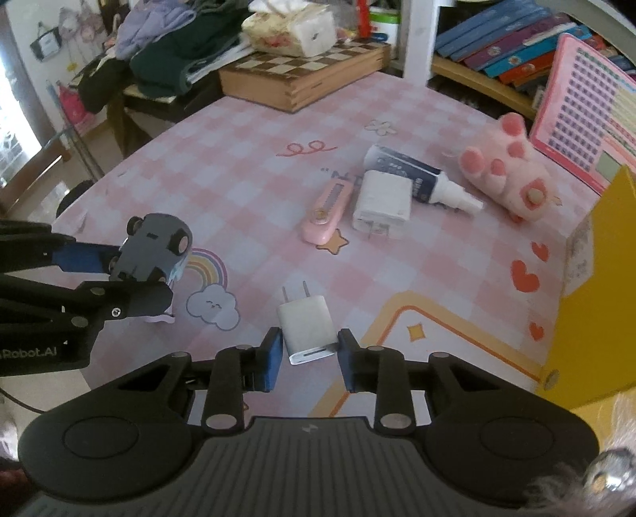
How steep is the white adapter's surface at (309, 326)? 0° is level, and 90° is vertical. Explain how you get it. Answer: Normal (right, down, forward): [0.00, -0.54, -0.84]
Up: [0.00, -0.55, -0.83]
Result: 1°
